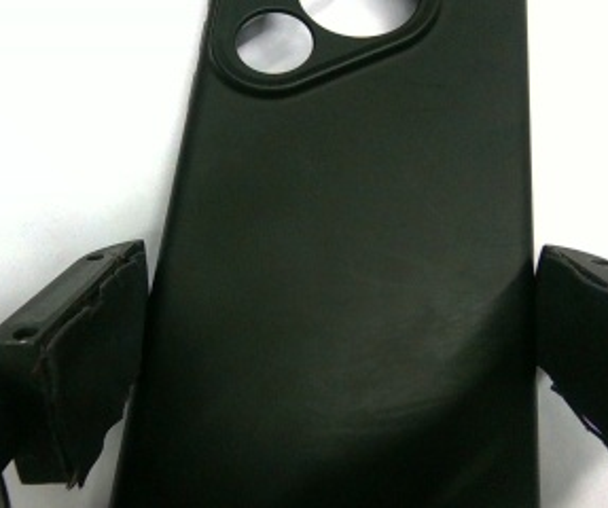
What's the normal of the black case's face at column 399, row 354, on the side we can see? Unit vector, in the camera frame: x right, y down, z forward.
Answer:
[-0.05, -0.22, -0.97]
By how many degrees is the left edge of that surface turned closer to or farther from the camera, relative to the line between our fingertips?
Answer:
farther by 4°
